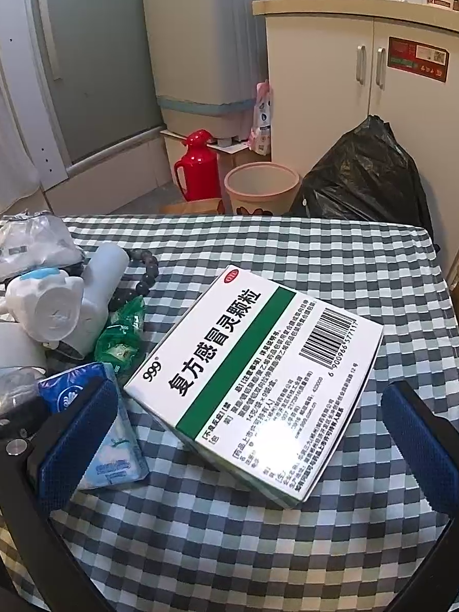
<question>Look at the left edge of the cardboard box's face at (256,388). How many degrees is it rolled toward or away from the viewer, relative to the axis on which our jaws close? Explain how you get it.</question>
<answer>Normal (right, down, forward): x=-0.11, y=-0.60, z=-0.80
Line between the fingertips: x=1.00, y=0.00, z=-0.06
Result: 3° away.</answer>
